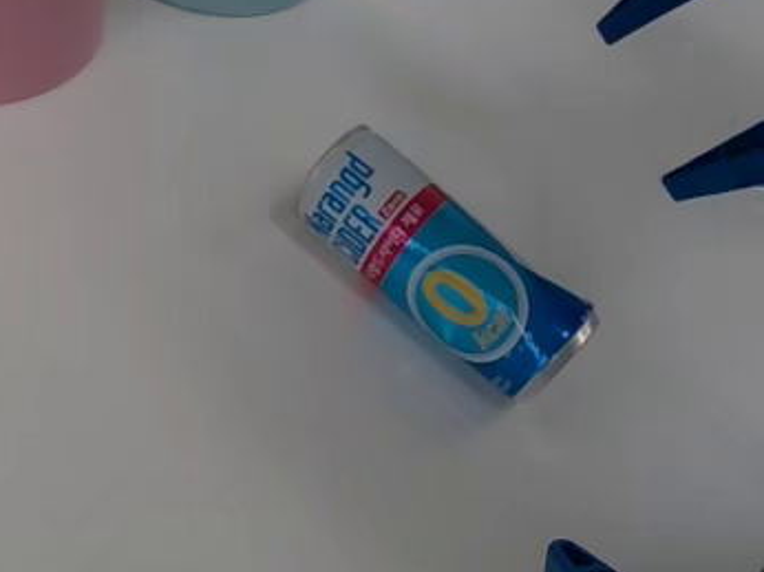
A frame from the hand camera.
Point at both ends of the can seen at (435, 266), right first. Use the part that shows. (556, 374) and (319, 162)
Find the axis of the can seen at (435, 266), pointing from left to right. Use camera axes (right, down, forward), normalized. [0.73, 0.68, -0.06]
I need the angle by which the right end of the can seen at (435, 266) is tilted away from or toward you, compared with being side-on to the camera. toward by 2°
